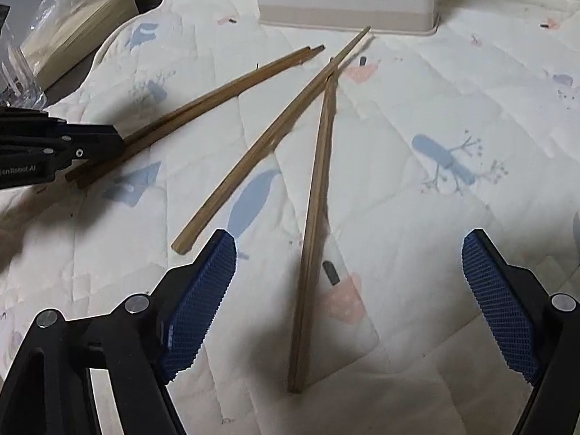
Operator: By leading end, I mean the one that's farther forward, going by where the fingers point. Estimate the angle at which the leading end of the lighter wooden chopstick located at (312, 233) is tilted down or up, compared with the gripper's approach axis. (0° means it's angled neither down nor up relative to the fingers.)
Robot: Up by 31 degrees.
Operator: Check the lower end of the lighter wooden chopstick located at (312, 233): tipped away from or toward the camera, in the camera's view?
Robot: Toward the camera.
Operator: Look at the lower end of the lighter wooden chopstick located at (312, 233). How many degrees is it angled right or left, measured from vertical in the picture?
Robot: Left by 7 degrees.
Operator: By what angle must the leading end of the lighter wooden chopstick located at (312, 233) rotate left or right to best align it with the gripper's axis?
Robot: Turn it left by 3 degrees.
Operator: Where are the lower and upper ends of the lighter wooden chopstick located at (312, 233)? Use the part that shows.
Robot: (295, 393) and (333, 71)
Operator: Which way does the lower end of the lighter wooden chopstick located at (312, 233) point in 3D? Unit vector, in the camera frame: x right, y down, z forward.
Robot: [-0.15, 0.84, -0.52]
